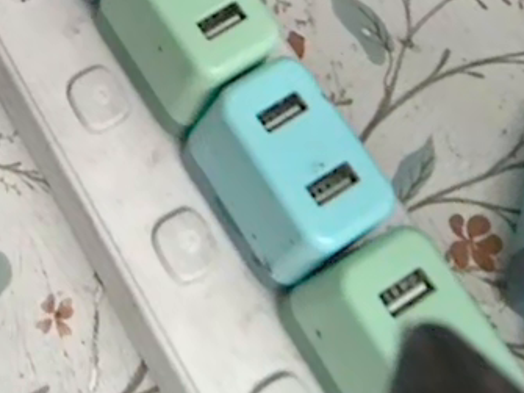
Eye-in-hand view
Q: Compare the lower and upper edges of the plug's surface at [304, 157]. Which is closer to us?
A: Lower.
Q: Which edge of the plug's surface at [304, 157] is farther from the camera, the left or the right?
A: Right.
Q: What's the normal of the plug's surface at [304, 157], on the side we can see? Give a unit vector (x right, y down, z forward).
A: (0.26, -0.25, -0.93)
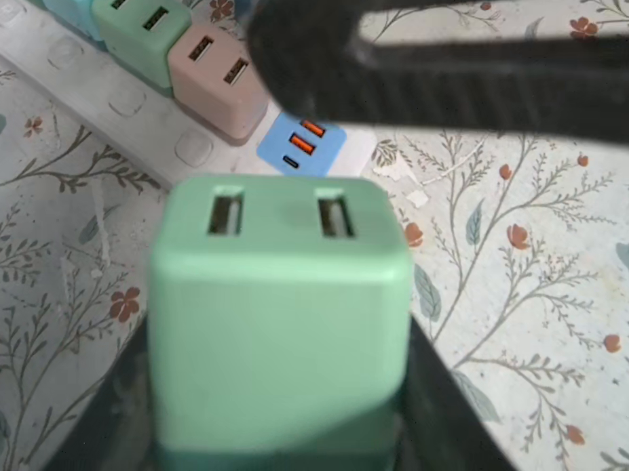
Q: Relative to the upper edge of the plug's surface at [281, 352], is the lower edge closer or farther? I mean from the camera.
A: Farther.
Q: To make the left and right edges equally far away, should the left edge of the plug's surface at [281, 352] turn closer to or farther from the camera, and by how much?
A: Turn it farther from the camera by 4 deg.
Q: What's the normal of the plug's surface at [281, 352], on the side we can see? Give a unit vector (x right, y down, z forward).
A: (0.12, 0.48, -0.87)
